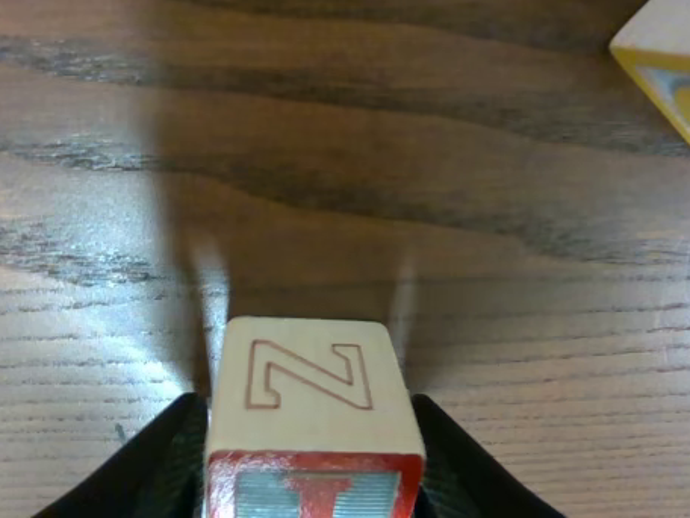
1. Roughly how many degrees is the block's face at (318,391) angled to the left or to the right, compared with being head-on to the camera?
9° right.
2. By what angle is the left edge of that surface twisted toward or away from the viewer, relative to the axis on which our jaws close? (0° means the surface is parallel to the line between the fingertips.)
5° toward.
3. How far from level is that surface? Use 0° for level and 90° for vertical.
87°.
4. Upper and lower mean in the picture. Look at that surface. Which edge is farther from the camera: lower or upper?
Upper.
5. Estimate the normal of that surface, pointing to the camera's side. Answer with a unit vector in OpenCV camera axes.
[0.14, -0.85, -0.51]
